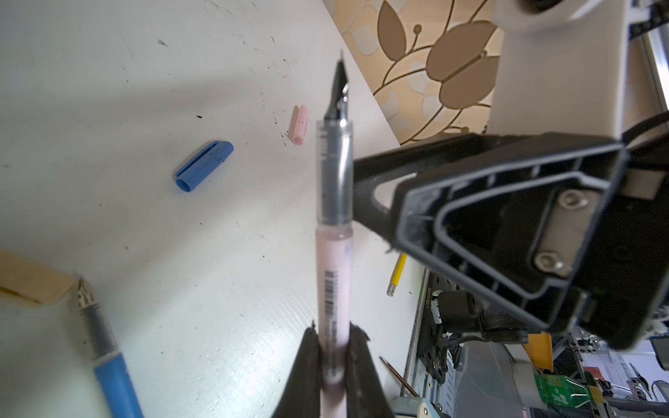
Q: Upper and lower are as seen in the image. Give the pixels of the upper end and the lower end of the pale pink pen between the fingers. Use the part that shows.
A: (335, 60) and (332, 417)
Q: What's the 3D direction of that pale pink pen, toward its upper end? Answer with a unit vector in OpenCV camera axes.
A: x=0.01, y=-0.96, z=-0.26
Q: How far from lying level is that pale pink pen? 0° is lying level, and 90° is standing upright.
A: 29 degrees
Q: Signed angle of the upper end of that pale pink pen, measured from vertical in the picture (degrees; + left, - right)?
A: 0
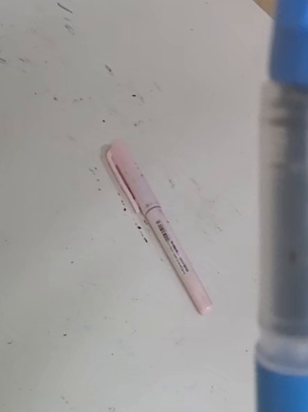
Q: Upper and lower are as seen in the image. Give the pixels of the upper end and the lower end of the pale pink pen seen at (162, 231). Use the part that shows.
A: (110, 143) and (209, 311)
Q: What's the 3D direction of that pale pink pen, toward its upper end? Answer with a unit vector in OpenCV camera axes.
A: x=-0.45, y=-0.75, z=0.48
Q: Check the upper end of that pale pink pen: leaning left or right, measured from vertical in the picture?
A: left
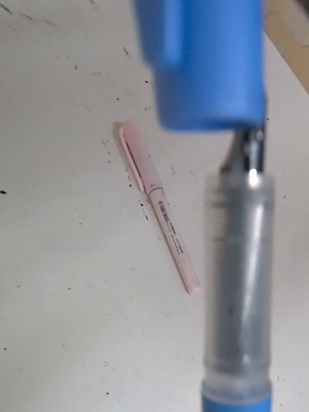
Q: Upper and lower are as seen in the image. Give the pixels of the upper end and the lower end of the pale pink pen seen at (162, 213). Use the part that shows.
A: (124, 122) and (195, 292)
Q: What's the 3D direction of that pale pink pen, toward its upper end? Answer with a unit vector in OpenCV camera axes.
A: x=-0.35, y=-0.81, z=0.48
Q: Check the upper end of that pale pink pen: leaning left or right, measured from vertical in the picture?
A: left
